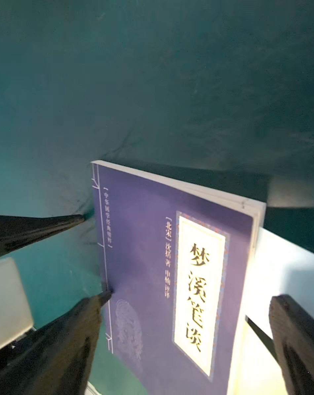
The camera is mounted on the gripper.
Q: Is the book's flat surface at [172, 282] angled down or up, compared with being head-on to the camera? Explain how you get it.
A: Normal (right, down, forward): (-0.64, 0.28, -0.72)
Result: down
